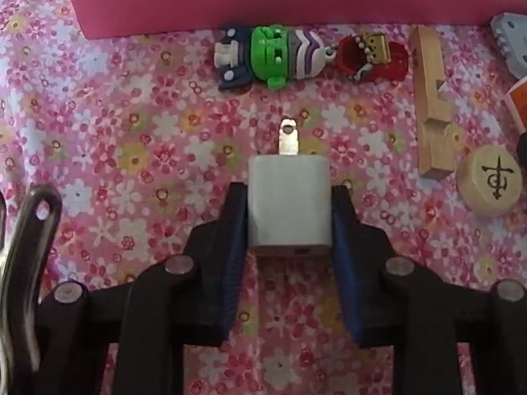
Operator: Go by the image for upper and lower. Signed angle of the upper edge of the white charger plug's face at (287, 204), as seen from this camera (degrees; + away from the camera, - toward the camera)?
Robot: 16
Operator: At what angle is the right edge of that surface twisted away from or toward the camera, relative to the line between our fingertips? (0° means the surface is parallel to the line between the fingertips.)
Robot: 0°
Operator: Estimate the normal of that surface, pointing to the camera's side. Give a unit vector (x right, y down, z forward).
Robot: [-0.03, -0.29, -0.96]
